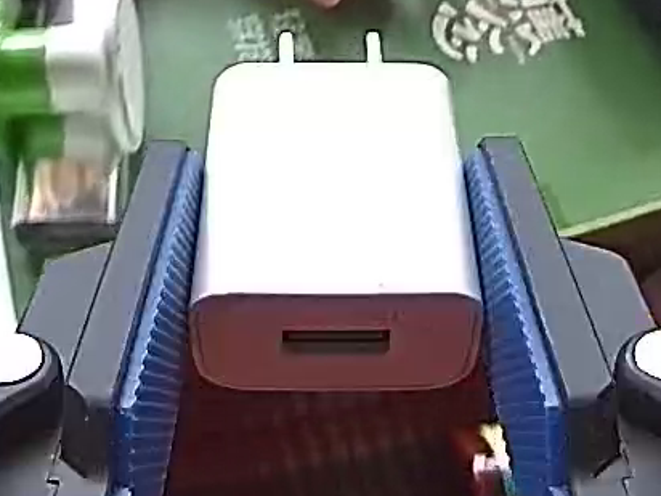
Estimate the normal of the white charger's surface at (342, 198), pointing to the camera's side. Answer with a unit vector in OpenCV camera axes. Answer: x=0.00, y=-0.58, z=-0.81
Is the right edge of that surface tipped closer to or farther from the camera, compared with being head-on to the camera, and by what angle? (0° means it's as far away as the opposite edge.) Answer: Farther from the camera by 1 degree.
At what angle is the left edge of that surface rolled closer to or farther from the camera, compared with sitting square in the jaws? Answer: Farther from the camera by 1 degree.
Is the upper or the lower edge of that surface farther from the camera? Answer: The upper edge.
